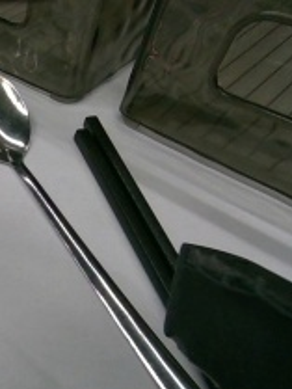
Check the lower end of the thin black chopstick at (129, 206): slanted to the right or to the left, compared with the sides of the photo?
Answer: right
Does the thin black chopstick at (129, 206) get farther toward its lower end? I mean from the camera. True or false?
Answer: false
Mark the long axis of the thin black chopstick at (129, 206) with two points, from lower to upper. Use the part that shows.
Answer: (178, 299) and (84, 120)
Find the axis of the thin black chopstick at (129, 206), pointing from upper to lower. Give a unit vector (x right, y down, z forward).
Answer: [0.39, 0.73, -0.56]
